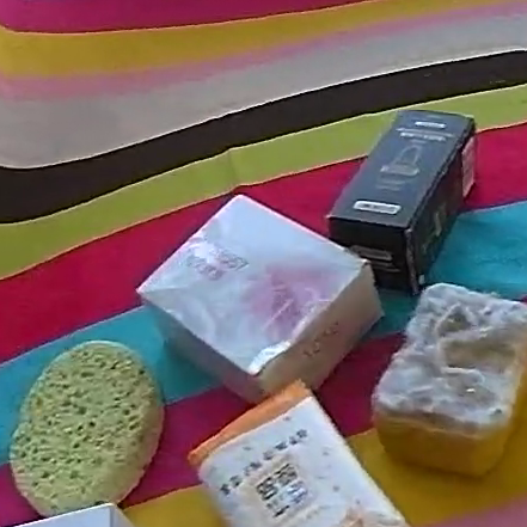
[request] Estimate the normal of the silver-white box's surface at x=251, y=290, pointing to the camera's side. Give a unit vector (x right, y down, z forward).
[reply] [-0.29, -0.69, -0.67]
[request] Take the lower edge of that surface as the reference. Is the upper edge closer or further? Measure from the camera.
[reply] further
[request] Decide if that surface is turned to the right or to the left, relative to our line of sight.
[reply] left
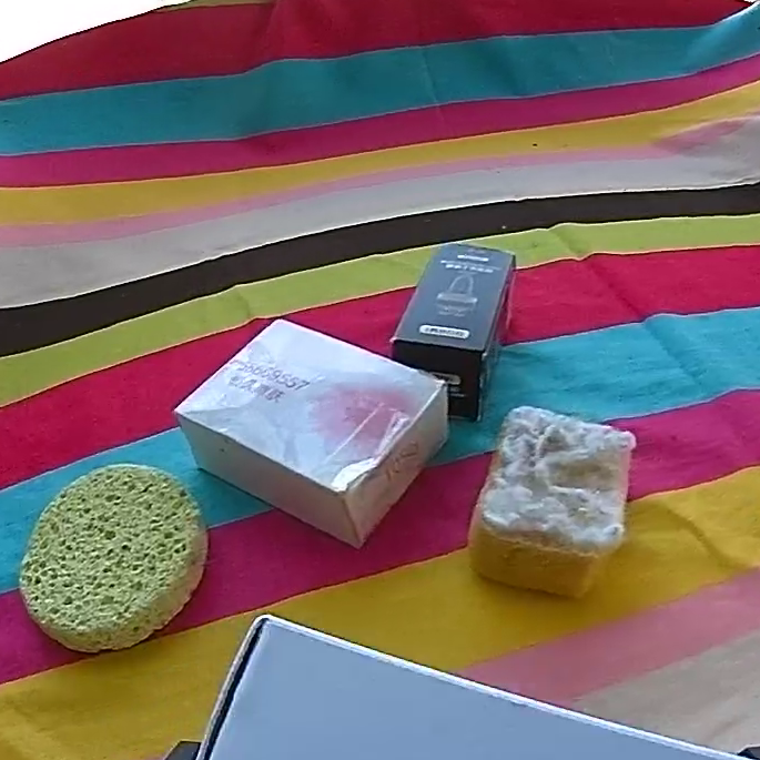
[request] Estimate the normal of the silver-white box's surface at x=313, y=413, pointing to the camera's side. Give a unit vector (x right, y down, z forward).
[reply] [-0.07, -0.73, -0.68]
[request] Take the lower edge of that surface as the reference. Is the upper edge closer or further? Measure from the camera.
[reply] further
